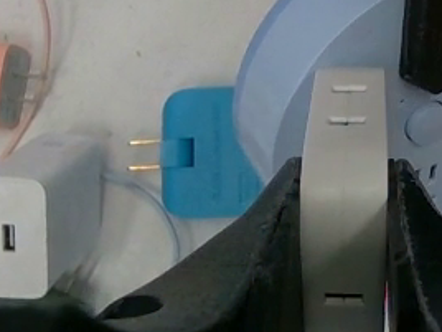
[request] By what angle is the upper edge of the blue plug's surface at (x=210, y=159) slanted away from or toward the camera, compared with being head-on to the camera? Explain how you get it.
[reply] Normal (right, down, forward): x=-0.19, y=-0.05, z=-0.98
Result: away by 4°
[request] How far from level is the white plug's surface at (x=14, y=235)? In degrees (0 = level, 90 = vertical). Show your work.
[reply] Normal (right, down, forward): x=-0.20, y=0.35, z=-0.92
Up: x=-0.19, y=-0.05, z=-0.98
Result: 23°
